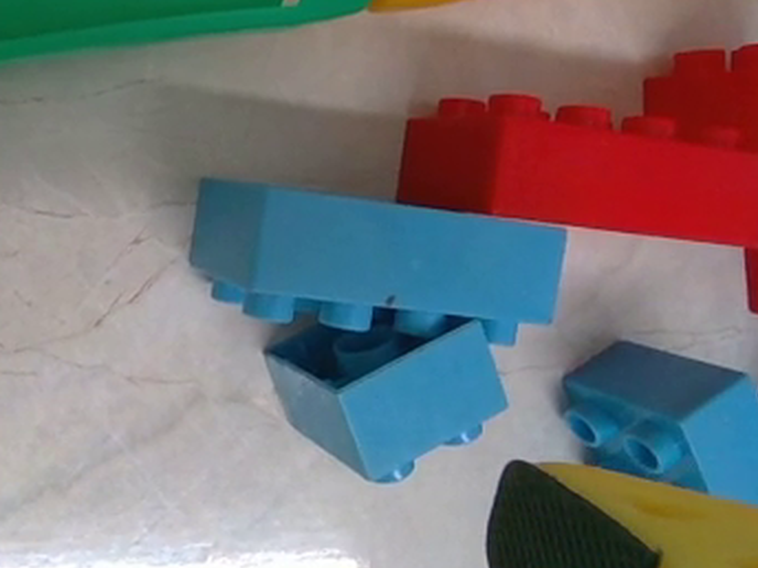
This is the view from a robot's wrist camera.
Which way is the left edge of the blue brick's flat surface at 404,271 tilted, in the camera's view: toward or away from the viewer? Toward
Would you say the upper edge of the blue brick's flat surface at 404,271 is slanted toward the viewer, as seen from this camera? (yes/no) Yes
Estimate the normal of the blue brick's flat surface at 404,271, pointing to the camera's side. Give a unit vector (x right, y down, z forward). x=0.51, y=0.16, z=-0.84
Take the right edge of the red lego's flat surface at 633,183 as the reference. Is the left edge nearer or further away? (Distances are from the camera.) Nearer
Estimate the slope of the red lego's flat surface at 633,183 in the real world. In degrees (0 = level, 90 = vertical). 1°
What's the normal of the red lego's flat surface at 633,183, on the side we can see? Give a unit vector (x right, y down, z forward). x=0.51, y=0.16, z=-0.84
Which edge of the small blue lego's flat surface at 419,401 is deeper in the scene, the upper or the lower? Lower
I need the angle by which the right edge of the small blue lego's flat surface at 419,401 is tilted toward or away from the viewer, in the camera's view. Away by 34°
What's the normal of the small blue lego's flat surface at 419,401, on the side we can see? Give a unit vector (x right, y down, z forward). x=0.52, y=0.14, z=-0.84
